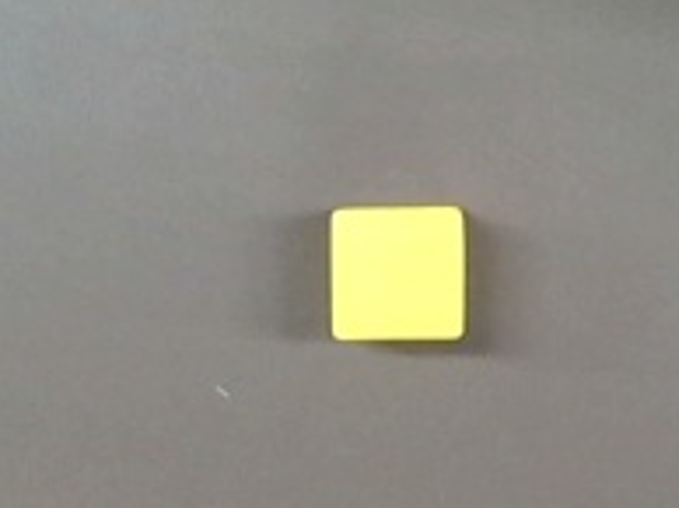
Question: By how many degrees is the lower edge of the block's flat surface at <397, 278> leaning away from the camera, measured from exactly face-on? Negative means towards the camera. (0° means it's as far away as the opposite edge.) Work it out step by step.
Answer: Normal (right, down, forward): x=-0.07, y=0.05, z=-1.00
Result: 4

